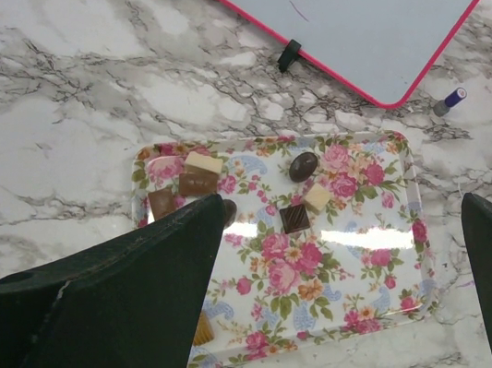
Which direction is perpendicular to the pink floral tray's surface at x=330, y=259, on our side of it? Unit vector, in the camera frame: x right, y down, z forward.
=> x=0.04, y=-0.21, z=-0.98
